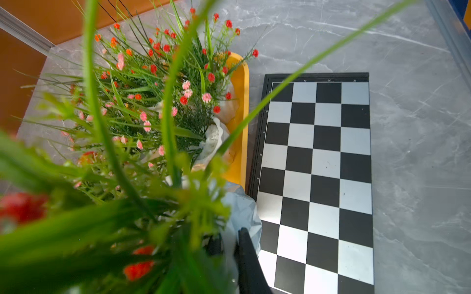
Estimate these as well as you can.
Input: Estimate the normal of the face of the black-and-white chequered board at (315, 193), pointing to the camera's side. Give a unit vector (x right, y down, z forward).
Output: (-0.24, -0.27, -0.93)
